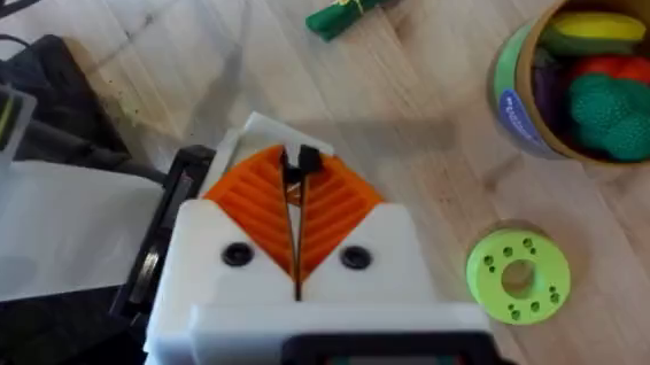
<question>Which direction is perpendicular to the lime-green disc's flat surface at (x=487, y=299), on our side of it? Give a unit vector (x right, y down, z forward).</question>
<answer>(0.01, 0.06, -1.00)</answer>
